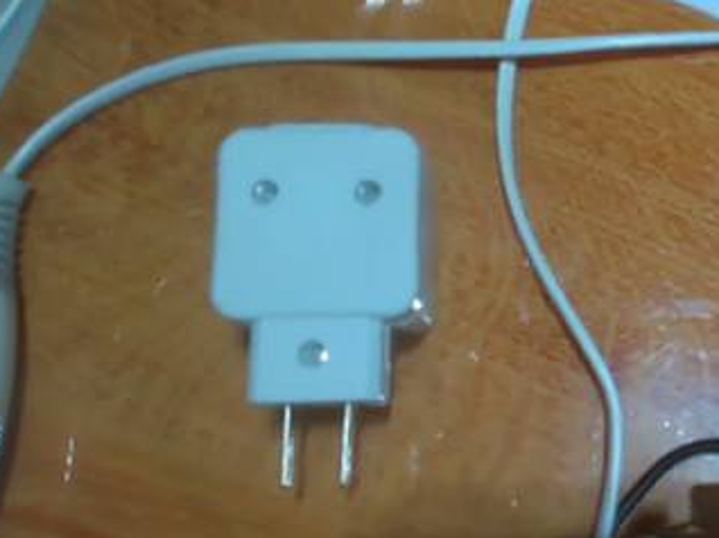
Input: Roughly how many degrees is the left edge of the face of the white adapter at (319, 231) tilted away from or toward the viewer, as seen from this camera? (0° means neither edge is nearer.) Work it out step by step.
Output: Normal (right, down, forward): x=-0.20, y=-0.21, z=-0.96
Result: 14 degrees away
